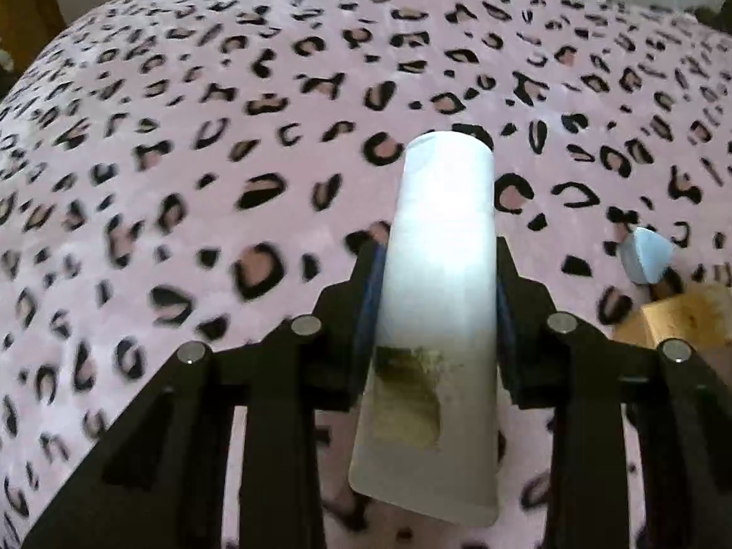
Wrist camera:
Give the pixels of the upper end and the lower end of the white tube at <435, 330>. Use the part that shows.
<450, 130> and <417, 524>
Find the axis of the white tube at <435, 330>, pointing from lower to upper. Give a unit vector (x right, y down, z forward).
(0.16, -0.92, 0.35)
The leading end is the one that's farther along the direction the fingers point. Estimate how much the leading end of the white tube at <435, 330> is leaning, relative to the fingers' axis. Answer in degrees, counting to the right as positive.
6
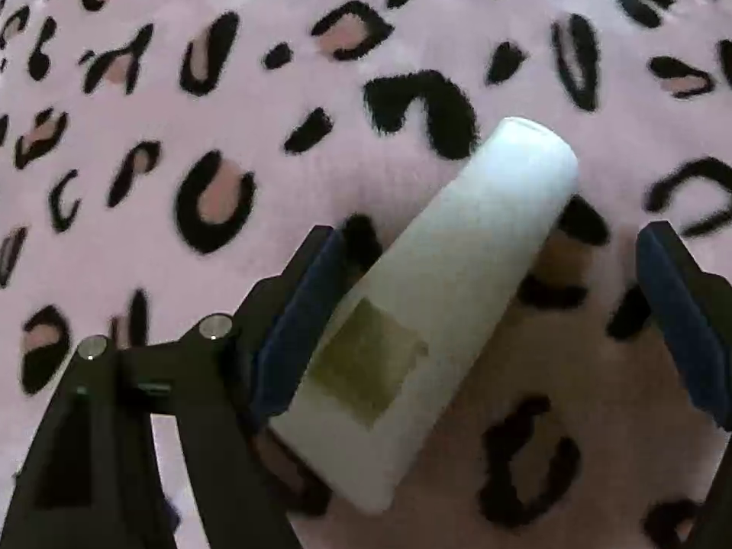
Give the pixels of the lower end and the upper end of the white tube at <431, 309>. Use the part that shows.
<316, 485> and <541, 125>
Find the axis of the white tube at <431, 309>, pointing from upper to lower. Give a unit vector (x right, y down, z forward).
(-0.55, 0.83, -0.01)
